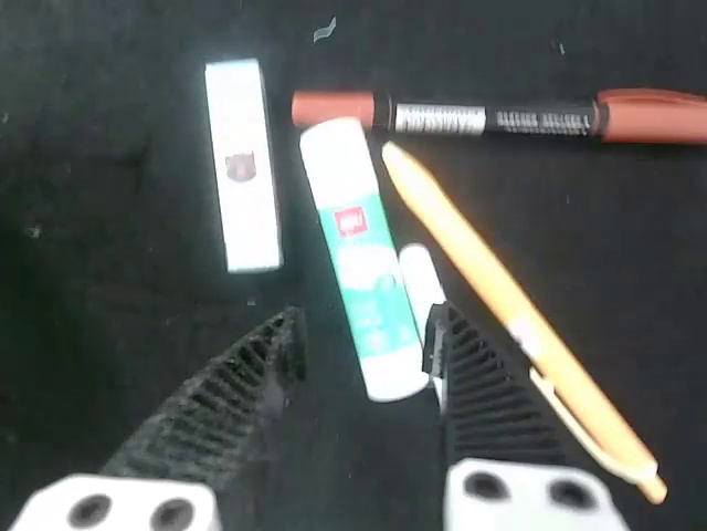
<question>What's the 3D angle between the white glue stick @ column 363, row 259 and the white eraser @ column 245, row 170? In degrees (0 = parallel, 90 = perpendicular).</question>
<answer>8°</answer>
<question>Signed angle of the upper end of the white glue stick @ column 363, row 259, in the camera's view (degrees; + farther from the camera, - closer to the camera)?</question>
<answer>0</answer>
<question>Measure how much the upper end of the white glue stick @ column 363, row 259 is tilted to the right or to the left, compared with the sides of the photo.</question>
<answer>15° left</answer>
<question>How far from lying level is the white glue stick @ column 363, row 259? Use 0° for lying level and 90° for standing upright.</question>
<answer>3°</answer>
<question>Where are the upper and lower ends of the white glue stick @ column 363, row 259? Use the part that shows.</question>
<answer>column 326, row 121 and column 400, row 398</answer>
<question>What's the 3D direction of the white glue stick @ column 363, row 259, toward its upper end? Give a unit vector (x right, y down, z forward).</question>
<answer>x=-0.26, y=-0.97, z=-0.01</answer>
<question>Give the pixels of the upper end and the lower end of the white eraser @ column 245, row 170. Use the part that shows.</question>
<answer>column 232, row 60 and column 257, row 271</answer>
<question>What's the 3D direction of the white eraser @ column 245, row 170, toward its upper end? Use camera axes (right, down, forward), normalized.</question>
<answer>x=-0.12, y=-0.99, z=0.00</answer>
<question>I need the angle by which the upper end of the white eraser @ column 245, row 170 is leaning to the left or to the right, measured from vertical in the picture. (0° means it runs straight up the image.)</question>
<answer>7° left</answer>
